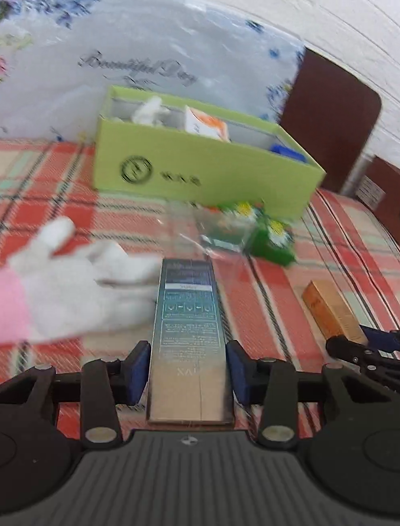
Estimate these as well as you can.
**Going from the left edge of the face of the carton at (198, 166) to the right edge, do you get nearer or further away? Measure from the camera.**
further away

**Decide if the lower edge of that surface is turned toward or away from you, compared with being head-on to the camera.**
away

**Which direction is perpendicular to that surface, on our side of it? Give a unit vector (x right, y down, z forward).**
x=0.17, y=0.73, z=-0.66

